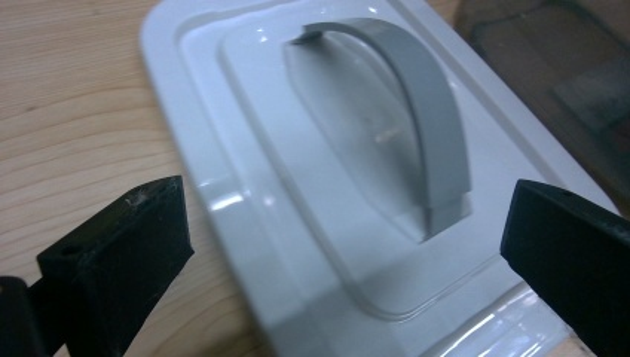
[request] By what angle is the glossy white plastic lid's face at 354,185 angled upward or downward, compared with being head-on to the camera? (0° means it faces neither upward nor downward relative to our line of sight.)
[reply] upward by 25 deg
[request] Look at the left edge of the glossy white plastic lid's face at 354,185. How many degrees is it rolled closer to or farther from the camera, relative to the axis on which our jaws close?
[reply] closer to the camera by 6 deg
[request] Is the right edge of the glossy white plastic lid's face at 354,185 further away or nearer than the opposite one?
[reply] further away
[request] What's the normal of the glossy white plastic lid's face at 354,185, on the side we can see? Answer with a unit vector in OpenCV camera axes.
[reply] x=0.11, y=-0.43, z=-0.90
